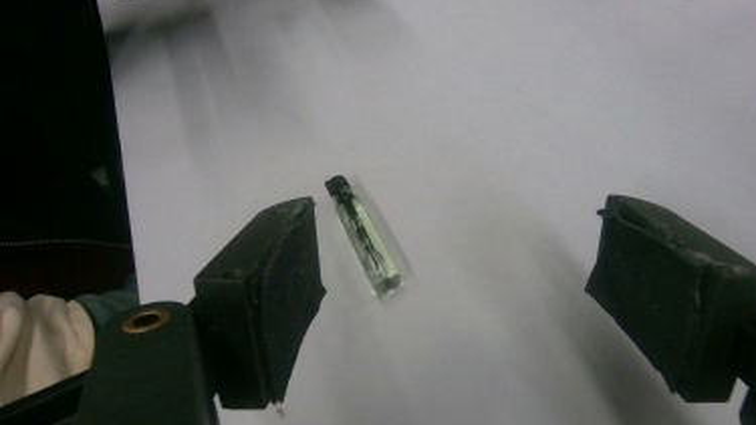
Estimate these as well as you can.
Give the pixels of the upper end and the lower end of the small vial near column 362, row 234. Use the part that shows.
column 334, row 176 and column 391, row 290

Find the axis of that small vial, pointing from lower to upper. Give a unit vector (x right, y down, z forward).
(-0.41, -0.77, 0.49)

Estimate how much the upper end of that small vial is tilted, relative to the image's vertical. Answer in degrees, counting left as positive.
27

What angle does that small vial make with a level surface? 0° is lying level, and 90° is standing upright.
8°

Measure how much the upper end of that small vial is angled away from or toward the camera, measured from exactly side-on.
28° away

